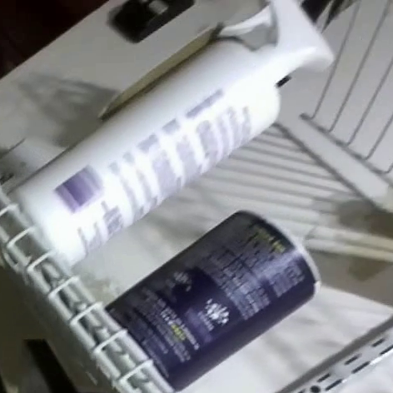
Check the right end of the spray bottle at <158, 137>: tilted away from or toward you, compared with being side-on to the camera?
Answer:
Away
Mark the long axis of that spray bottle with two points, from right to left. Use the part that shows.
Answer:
<305, 14> and <40, 236>
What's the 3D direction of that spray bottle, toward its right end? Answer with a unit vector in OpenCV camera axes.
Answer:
(0.68, -0.62, 0.40)
